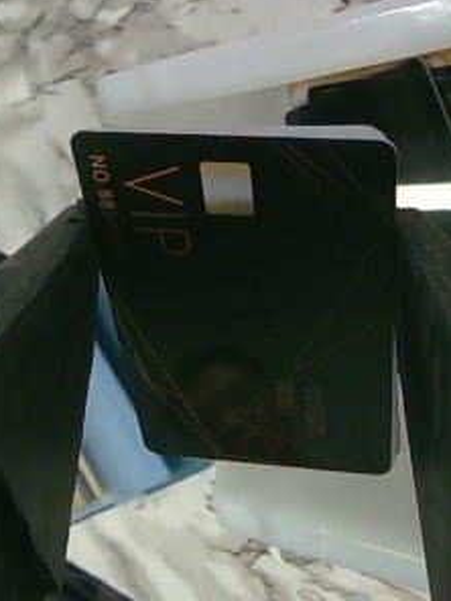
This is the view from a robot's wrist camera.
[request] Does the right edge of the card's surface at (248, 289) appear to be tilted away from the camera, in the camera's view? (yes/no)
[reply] No
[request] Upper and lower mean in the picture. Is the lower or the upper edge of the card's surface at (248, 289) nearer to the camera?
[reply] Upper
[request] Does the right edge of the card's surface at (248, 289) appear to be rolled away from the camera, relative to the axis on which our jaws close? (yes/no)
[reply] No
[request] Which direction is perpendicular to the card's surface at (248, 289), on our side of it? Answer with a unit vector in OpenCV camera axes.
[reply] [-0.23, 0.66, -0.71]
